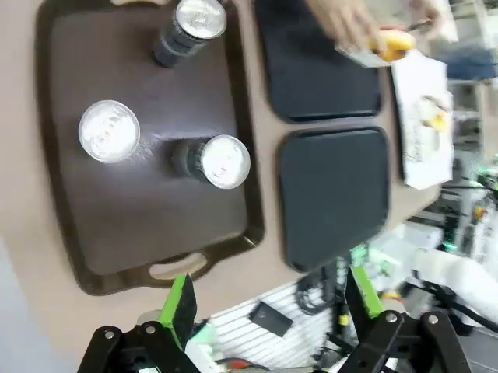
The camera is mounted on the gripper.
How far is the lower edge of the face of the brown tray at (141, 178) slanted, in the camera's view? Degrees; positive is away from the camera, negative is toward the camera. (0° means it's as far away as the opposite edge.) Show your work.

Normal (right, down, forward): x=0.52, y=0.12, z=-0.84
Result: 5

